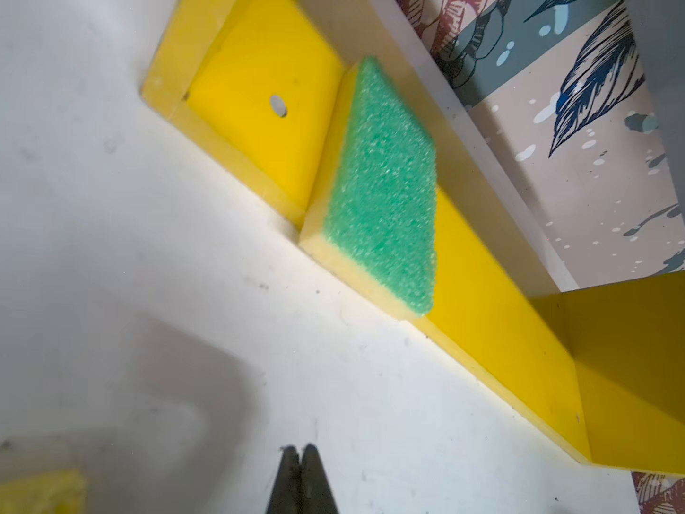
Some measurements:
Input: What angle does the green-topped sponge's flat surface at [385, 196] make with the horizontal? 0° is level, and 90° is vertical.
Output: 2°.
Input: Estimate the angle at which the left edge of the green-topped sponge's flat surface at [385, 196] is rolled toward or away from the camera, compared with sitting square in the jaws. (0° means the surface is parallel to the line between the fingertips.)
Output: 38° toward the camera.
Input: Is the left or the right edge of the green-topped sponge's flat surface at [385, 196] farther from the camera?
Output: The right edge.
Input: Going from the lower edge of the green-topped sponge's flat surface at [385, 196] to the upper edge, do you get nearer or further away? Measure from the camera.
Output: Further away.
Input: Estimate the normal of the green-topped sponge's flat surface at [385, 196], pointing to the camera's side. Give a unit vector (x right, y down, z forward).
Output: x=0.72, y=-0.28, z=-0.63
